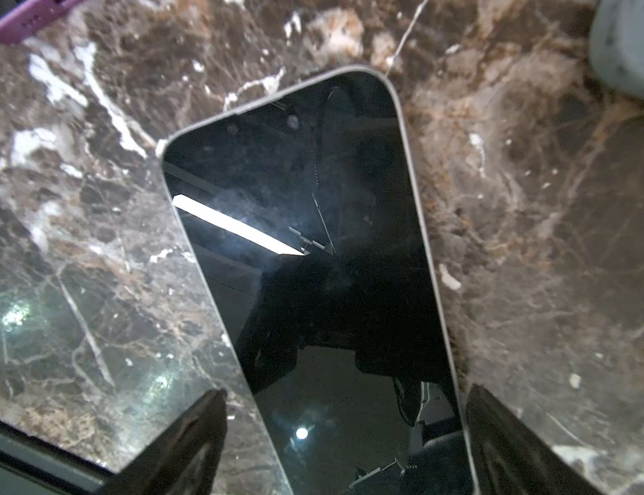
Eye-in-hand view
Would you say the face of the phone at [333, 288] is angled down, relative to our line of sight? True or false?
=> true
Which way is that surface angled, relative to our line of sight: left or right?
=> left
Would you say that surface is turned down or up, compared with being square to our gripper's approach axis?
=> up
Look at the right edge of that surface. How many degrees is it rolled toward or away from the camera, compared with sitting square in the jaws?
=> 6 deg toward the camera
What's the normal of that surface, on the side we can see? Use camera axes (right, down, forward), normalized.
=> x=-0.18, y=0.25, z=-0.95
